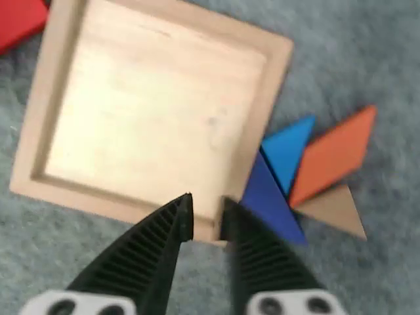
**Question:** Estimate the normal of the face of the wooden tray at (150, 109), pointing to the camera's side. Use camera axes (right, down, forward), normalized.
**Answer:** [0.08, 0.13, -0.99]

